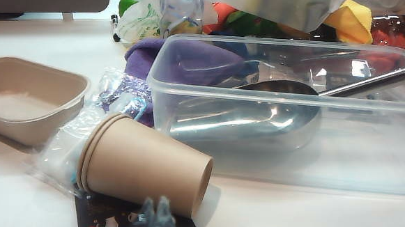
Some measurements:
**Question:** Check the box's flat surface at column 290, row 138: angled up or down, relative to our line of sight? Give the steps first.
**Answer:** Normal (right, down, forward): [-0.10, 0.62, -0.77]
Result: down

